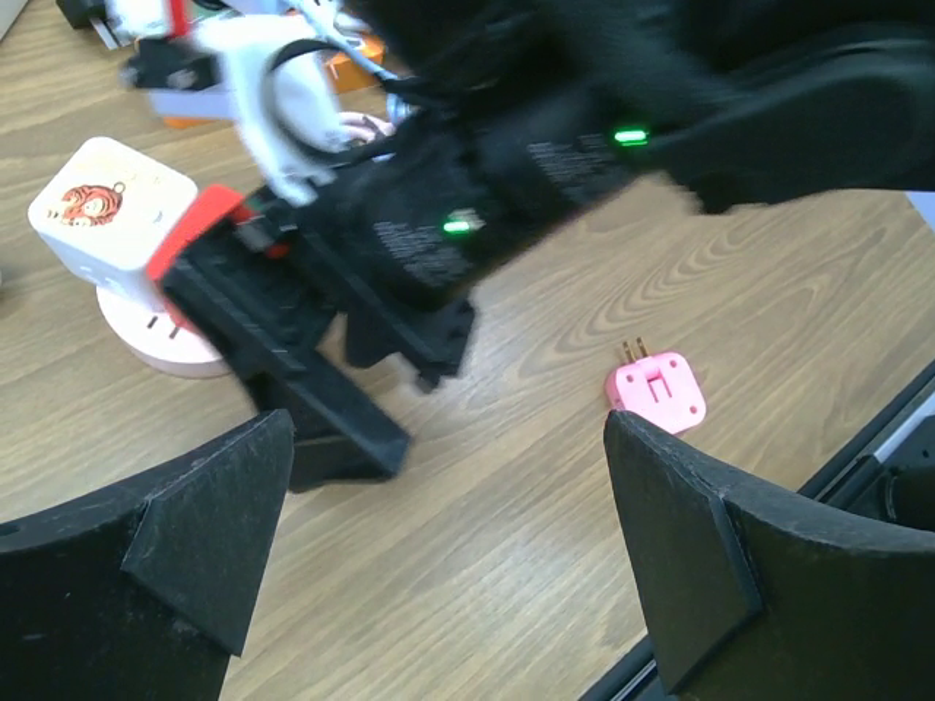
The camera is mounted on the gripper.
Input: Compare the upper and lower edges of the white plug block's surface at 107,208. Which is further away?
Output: upper
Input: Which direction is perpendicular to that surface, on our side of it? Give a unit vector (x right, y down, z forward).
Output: [0.29, -0.29, -0.91]
